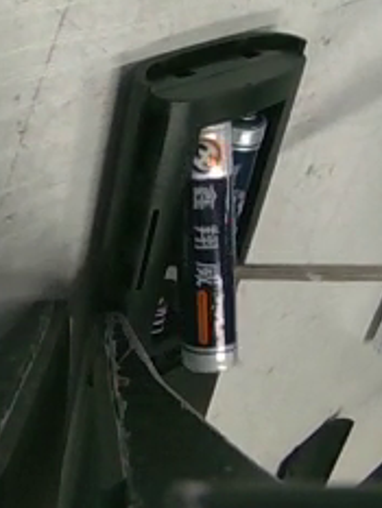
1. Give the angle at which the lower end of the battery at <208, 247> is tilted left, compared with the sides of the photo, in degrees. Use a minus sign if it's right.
1
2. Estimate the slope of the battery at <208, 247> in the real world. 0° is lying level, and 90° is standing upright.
10 degrees
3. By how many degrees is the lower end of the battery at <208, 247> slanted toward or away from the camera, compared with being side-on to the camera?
Away by 36 degrees
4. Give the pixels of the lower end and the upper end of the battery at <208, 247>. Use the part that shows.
<206, 372> and <210, 123>
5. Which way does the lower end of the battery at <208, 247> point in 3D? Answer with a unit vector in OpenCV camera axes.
x=0.00, y=0.82, z=0.58
